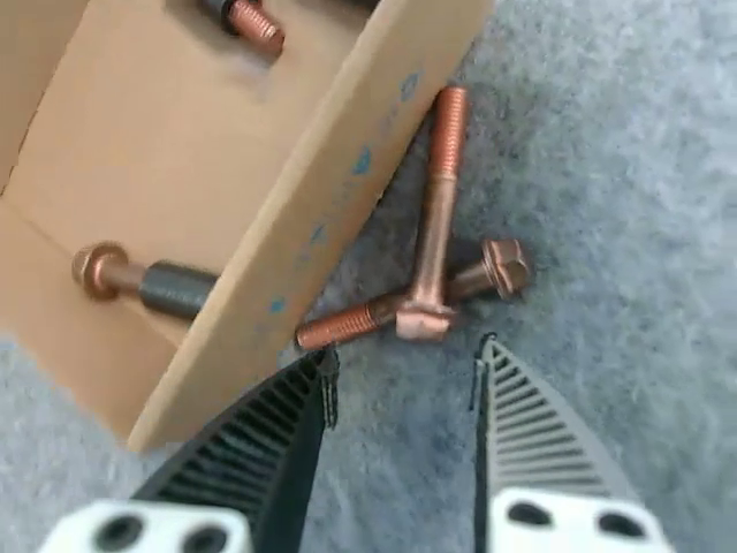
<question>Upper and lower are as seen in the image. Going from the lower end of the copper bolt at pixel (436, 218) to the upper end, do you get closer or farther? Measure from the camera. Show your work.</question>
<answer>Ends: upper (455, 86); lower (419, 341)
Axis, lower to upper (right, down, forward): x=0.16, y=-0.95, z=0.26
Result: Farther</answer>
